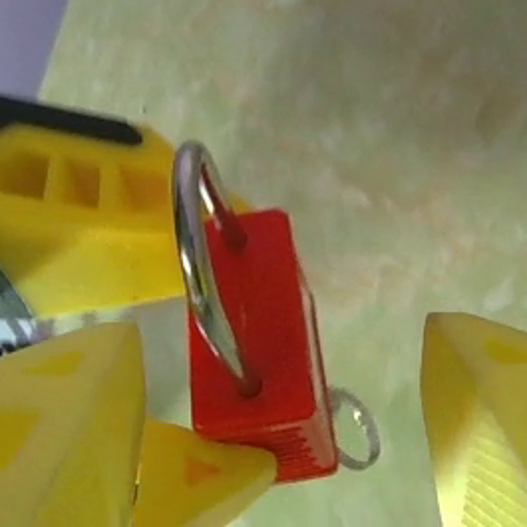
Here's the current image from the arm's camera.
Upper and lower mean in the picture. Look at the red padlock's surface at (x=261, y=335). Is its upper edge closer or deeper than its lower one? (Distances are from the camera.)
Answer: deeper
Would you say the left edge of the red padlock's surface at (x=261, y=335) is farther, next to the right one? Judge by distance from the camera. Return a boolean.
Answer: true
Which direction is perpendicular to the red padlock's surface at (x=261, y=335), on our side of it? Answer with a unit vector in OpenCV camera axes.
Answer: (-0.14, -0.38, -0.91)
